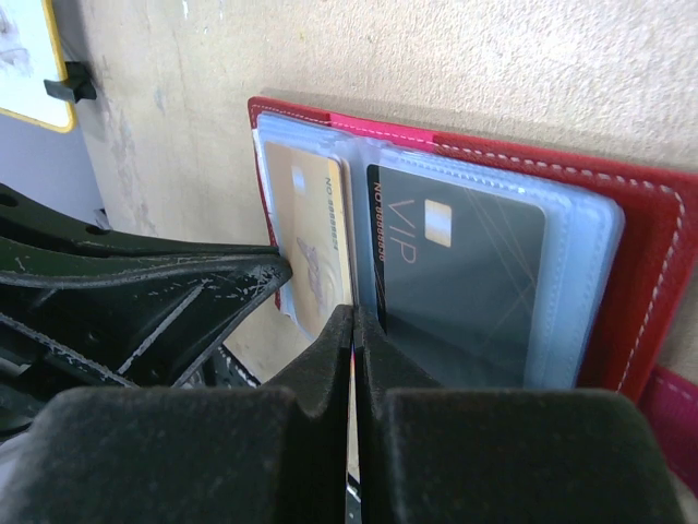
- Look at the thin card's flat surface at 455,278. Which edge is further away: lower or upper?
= Lower
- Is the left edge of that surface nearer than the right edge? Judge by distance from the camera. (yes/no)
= No
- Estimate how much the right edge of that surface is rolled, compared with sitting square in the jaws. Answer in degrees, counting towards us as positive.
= 52
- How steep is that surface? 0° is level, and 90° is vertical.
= 4 degrees
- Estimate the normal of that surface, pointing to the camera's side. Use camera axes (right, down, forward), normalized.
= x=-0.80, y=0.33, z=-0.51
